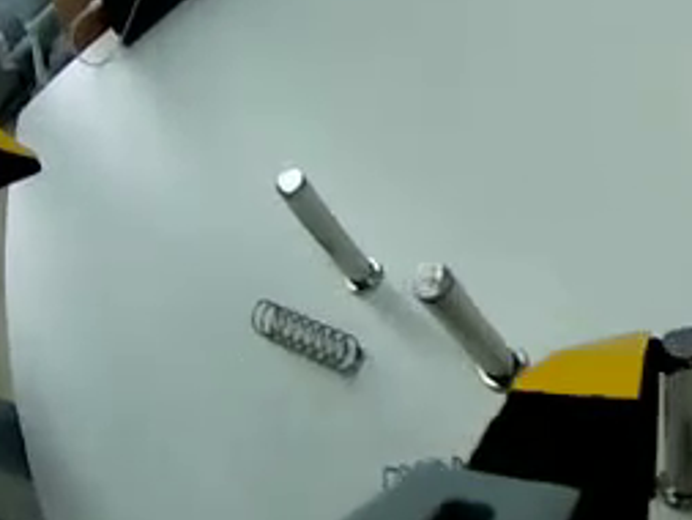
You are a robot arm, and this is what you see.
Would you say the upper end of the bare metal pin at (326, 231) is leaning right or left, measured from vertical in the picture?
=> left
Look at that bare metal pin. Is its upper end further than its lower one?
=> no
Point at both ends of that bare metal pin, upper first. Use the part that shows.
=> (282, 171) and (374, 287)
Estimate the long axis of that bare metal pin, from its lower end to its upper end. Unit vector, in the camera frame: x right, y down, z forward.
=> [-0.49, -0.56, -0.67]
